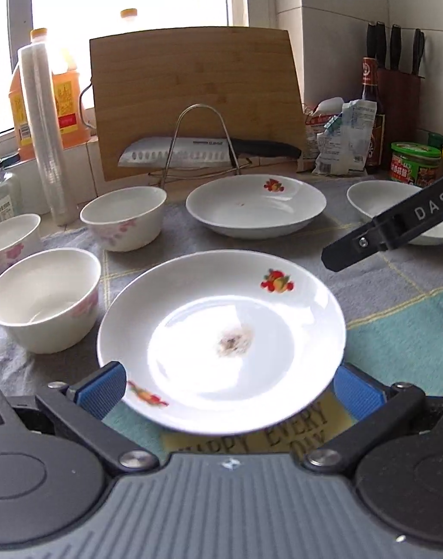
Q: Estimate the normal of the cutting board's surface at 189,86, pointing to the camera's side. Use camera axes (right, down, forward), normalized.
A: (0.29, 0.25, -0.92)
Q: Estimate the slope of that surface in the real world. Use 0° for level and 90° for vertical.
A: 71 degrees
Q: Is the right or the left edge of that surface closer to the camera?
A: The left edge
